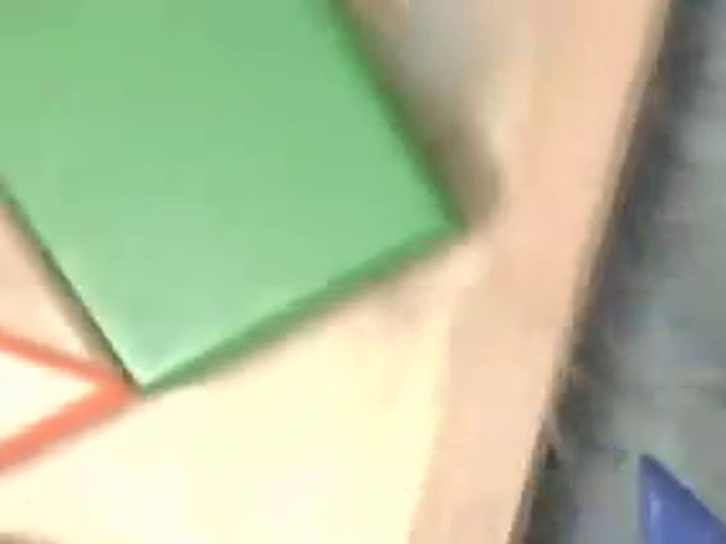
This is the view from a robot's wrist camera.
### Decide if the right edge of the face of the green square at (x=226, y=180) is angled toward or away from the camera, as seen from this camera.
toward

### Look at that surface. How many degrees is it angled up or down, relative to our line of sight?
3 deg up

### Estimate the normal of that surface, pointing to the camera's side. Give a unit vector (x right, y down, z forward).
x=-0.29, y=0.01, z=-0.96

